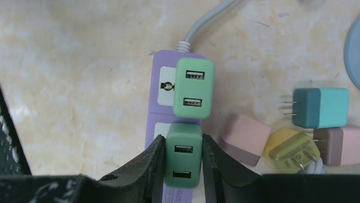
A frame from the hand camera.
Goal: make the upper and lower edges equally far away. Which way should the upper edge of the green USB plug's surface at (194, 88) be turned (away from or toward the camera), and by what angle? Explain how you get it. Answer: Normal (right, down, forward): (-0.03, 0.07, -1.00)
Result: 0 degrees
